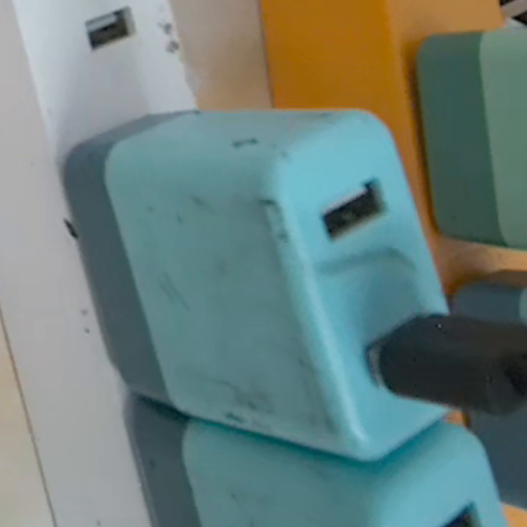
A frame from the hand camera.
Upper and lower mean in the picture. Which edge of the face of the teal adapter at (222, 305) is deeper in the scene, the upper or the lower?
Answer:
lower
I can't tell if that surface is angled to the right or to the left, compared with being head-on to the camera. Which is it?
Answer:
left
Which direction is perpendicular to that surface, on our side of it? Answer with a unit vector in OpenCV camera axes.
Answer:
(-0.59, 0.39, -0.70)
